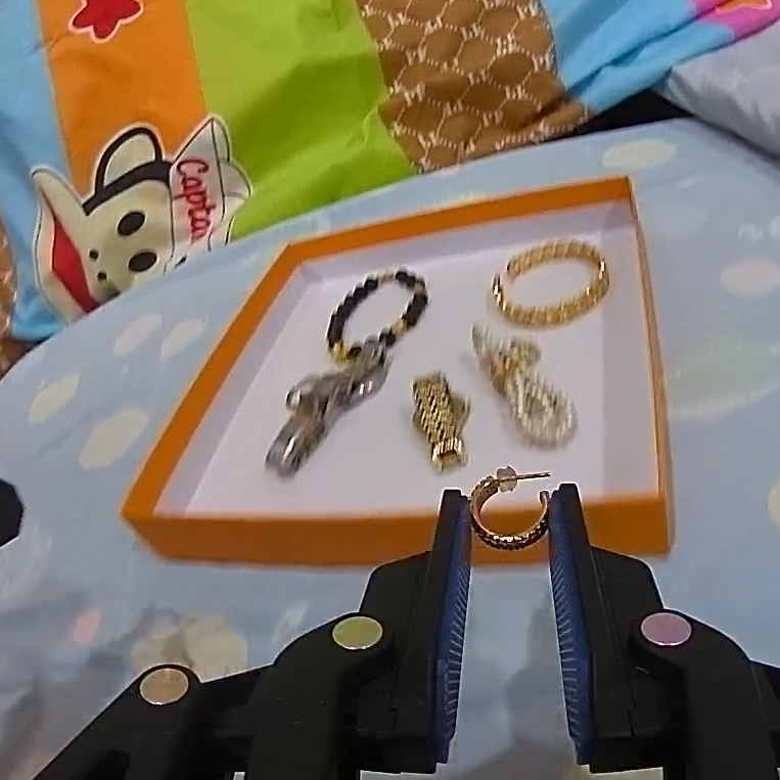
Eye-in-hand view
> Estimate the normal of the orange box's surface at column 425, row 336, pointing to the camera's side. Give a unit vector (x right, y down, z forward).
[-0.37, -0.70, -0.61]
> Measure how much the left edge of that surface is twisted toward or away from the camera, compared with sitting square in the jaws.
15 degrees away from the camera
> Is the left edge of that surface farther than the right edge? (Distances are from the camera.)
Yes
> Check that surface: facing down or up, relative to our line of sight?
Up
